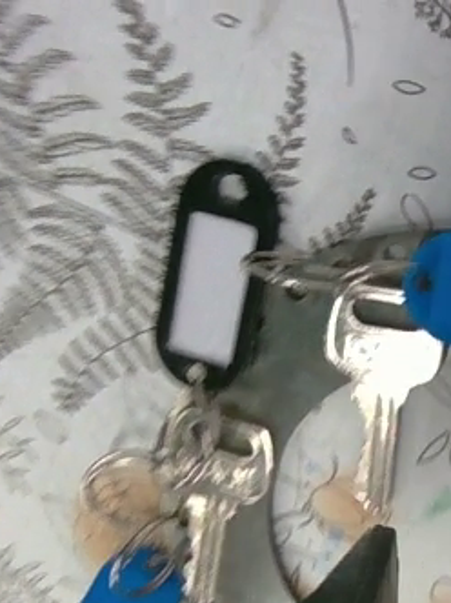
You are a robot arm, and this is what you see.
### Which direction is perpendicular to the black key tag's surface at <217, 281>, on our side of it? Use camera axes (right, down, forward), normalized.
[-0.41, 0.08, -0.91]

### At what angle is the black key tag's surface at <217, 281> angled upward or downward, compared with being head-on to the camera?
4° down.

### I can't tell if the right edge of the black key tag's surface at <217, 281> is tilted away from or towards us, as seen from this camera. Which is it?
Towards.

